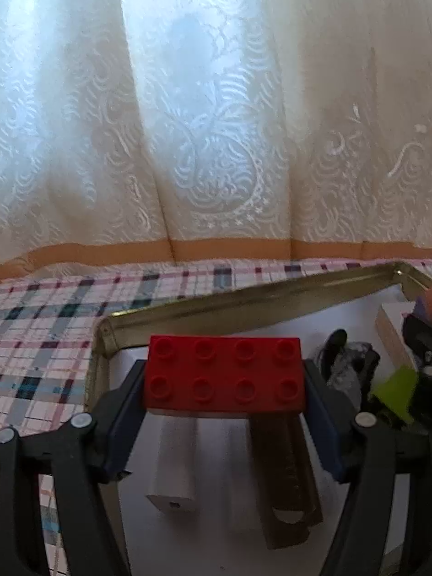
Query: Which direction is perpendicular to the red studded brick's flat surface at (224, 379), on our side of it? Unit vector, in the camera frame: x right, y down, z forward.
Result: (-0.05, -0.54, -0.84)
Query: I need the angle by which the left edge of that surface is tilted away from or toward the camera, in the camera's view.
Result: 1 degree away from the camera
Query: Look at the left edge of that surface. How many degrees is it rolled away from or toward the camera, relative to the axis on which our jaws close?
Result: 2 degrees away from the camera
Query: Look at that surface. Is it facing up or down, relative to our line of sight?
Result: up
